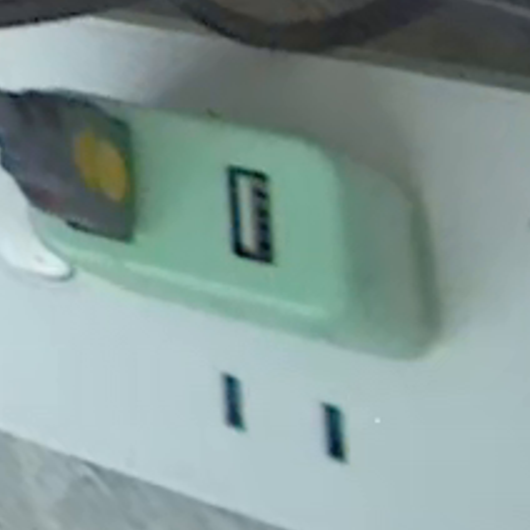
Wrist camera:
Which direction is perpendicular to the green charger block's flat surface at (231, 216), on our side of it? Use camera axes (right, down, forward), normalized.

x=-0.57, y=-0.09, z=-0.81

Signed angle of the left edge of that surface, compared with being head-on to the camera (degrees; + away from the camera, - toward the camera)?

36

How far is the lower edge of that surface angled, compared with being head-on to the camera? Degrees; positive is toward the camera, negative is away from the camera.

7

